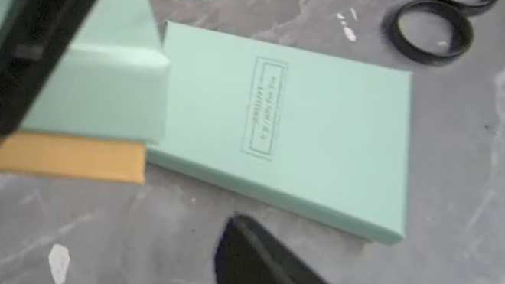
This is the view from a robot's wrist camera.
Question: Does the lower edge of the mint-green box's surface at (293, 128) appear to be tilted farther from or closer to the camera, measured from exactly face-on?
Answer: closer

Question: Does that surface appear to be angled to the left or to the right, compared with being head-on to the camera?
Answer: right

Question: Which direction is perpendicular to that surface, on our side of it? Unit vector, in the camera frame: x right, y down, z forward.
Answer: (0.11, -0.29, -0.95)

